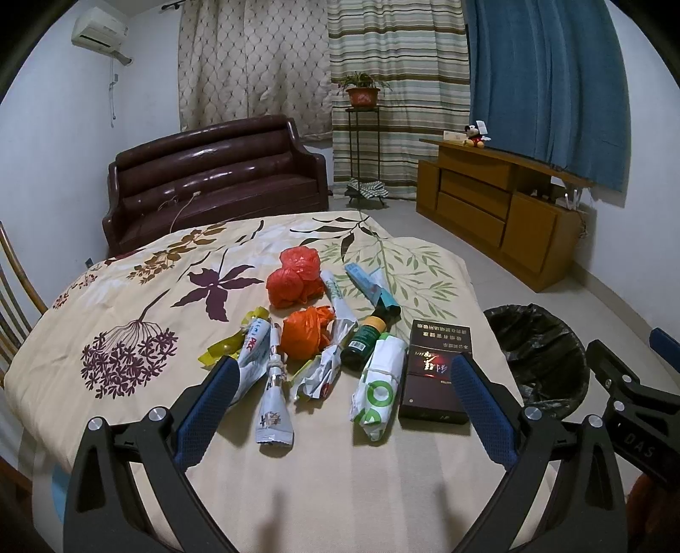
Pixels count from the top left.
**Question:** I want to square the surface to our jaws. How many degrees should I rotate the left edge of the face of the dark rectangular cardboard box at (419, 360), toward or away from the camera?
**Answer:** turn it toward the camera by 2 degrees

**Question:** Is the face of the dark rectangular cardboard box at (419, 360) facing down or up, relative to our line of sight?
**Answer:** up

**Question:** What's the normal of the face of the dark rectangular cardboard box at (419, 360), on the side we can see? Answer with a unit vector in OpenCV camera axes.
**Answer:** (-0.02, -0.83, -0.56)

